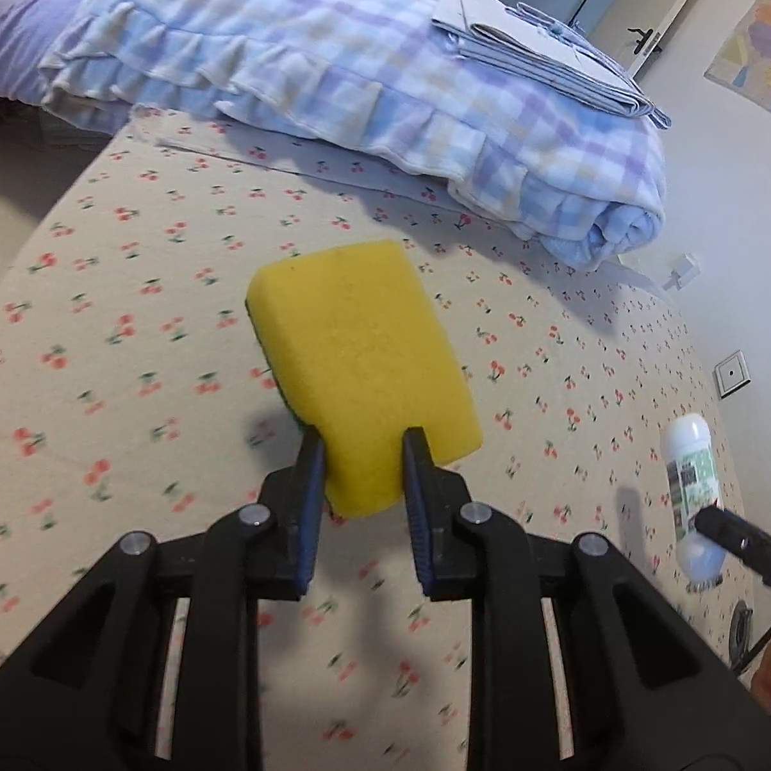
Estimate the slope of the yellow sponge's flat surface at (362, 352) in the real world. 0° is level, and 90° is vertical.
12°
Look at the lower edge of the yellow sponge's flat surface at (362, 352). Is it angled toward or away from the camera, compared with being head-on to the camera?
Toward
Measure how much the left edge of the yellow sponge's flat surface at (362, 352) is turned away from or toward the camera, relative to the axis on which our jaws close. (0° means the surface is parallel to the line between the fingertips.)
23° toward
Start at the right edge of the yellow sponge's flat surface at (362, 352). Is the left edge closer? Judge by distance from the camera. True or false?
True
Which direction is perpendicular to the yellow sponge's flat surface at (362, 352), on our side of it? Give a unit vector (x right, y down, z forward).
[0.44, -0.24, -0.86]
